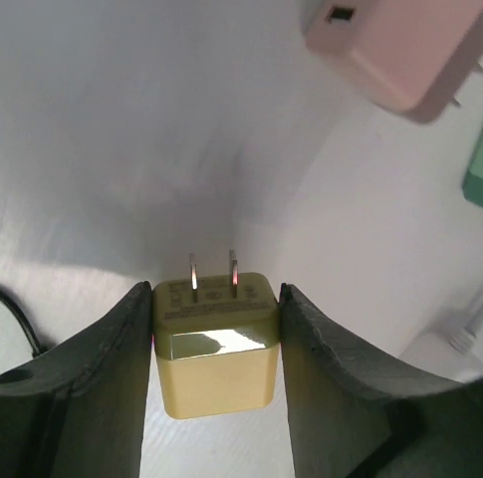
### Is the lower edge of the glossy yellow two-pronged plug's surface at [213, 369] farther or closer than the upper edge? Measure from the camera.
farther

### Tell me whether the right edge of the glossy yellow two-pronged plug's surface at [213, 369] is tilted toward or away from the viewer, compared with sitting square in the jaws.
away from the viewer

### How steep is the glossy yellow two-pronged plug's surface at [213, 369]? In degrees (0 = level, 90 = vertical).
13 degrees

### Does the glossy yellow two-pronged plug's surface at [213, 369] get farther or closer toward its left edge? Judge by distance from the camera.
closer

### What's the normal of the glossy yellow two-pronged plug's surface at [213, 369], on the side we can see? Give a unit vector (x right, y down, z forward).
[0.19, 0.50, -0.84]

